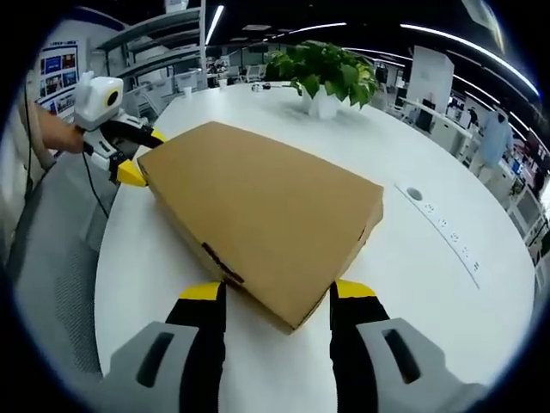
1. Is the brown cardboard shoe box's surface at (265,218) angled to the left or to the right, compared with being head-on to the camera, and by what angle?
3° to the left
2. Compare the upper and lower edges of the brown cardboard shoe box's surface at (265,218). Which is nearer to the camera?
the lower edge
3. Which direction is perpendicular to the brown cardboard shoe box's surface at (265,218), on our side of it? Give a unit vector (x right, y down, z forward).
[-0.01, -0.67, -0.74]
